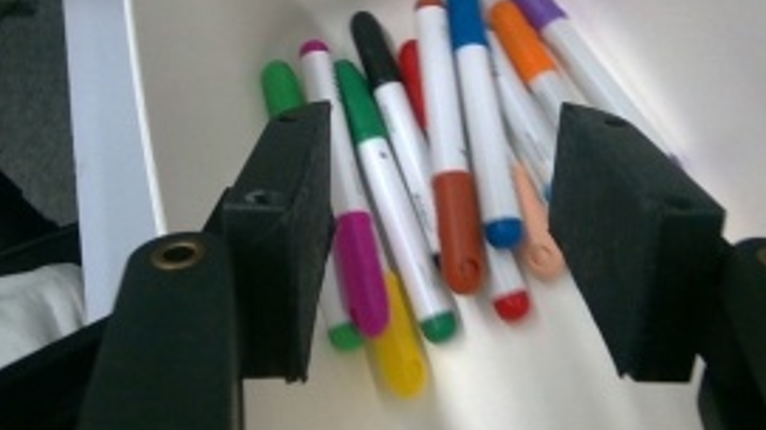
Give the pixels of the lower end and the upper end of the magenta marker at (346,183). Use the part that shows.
(375,335) and (319,39)

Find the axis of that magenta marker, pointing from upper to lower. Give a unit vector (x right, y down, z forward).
(0.20, 0.92, -0.34)

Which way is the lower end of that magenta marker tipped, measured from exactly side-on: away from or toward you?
Toward me.

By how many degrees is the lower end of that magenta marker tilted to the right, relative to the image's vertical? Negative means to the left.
11

